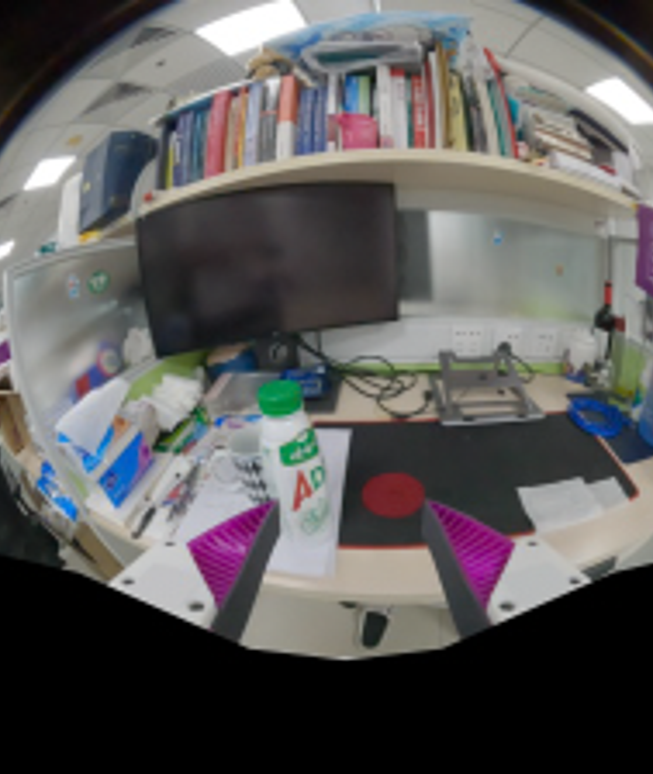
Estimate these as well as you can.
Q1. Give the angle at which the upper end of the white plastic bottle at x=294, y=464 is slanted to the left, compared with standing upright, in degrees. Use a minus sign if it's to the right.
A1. 0

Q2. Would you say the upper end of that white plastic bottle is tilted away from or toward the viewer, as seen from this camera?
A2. Toward.

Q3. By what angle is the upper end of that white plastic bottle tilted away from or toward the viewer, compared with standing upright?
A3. 7° away.

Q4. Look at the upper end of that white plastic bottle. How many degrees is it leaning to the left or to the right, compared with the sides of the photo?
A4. 13° left.

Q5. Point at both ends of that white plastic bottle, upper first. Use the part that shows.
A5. x=276, y=381 and x=315, y=545

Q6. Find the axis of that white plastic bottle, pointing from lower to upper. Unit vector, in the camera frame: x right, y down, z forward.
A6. (-0.13, -0.94, -0.33)

